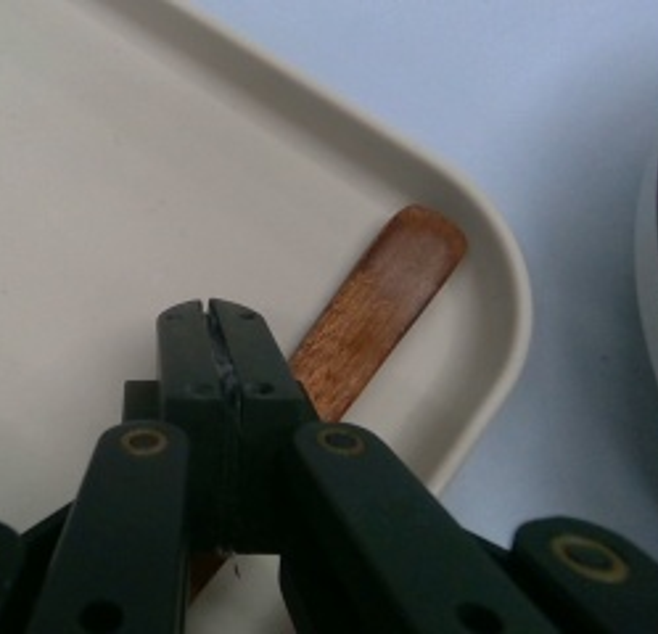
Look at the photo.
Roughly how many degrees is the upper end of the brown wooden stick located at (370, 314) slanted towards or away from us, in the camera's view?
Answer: 25 deg away
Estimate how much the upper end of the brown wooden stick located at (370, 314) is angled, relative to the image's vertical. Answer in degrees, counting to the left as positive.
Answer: -35
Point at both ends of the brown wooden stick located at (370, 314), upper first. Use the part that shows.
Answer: (441, 214) and (304, 407)
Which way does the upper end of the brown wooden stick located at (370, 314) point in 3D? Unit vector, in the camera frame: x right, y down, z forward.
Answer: (0.53, -0.76, 0.38)
